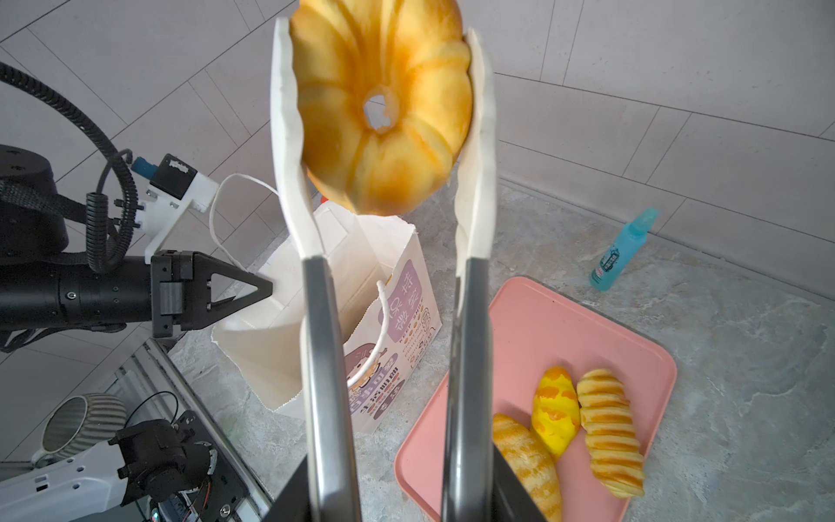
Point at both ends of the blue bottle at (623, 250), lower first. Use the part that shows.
(595, 288) and (654, 208)
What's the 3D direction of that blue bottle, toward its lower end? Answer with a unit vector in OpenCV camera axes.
x=0.12, y=0.57, z=0.81
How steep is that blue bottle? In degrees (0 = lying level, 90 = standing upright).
86°
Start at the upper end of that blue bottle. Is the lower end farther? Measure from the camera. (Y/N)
Y
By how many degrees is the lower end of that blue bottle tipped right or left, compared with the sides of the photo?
left by 36°
